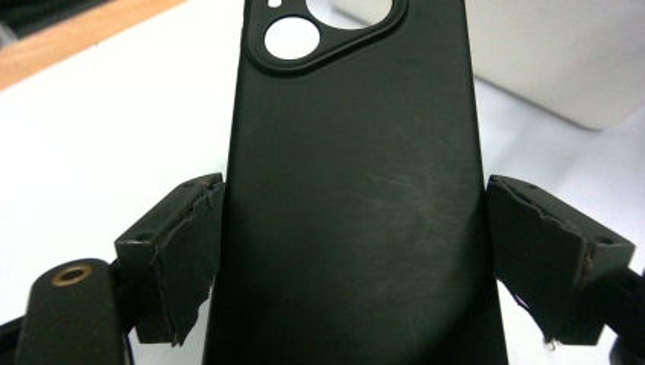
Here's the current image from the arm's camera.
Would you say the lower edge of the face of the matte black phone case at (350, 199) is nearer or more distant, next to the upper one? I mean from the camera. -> Nearer.
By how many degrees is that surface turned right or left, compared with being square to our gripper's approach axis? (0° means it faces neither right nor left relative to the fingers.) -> 3° right.
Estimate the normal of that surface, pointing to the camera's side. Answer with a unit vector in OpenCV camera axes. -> [0.04, -0.24, -0.97]
